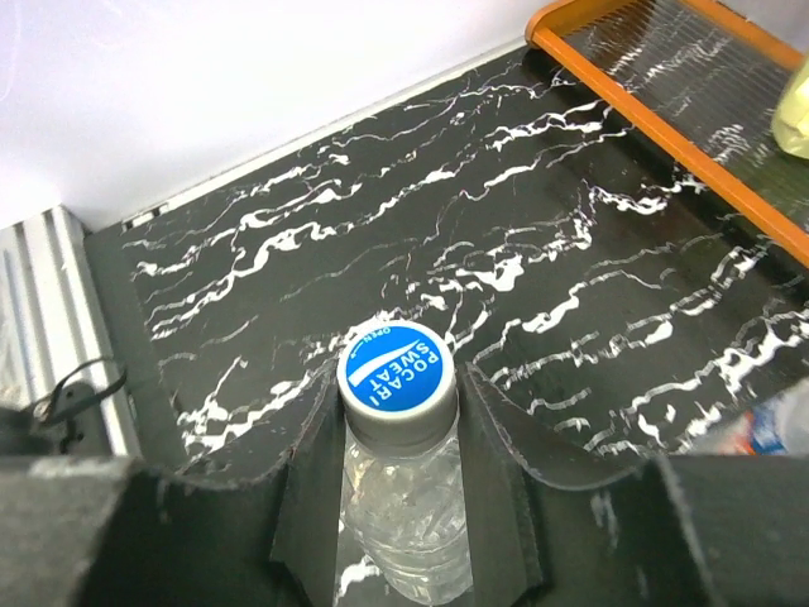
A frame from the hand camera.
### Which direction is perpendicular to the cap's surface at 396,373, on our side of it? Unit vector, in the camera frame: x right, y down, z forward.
x=-0.14, y=-0.55, z=-0.82

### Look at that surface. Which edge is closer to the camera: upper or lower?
lower

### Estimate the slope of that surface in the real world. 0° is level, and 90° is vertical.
6°

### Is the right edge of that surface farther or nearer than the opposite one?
nearer

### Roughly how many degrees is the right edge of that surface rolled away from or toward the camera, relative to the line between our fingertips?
7° toward

